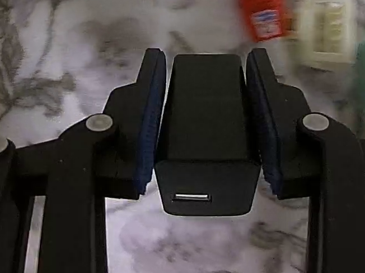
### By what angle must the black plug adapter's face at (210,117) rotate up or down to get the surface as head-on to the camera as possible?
turn it 31° down

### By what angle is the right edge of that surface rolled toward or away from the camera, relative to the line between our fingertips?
0°

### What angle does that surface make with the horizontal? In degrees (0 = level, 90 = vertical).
32°

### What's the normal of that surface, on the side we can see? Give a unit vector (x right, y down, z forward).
[-0.03, -0.47, -0.88]

